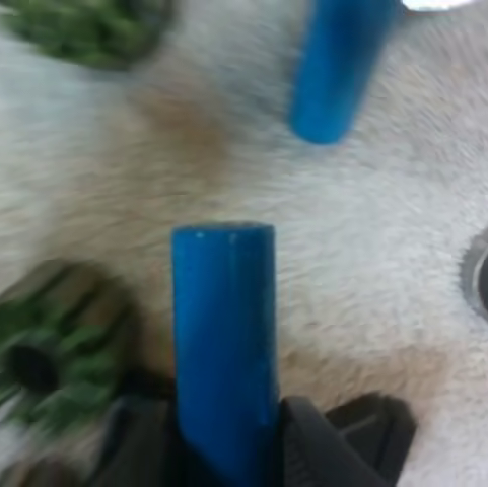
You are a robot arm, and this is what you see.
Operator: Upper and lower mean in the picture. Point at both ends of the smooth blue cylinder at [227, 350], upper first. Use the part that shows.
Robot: [221, 224] and [233, 486]
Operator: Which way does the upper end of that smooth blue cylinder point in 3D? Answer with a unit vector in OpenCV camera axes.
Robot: [-0.04, -0.99, -0.11]
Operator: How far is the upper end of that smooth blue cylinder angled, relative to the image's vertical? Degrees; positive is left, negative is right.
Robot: 3
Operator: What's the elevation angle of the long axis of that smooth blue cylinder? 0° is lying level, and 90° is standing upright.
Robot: 10°.
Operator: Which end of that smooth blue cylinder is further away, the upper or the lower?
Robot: Lower.
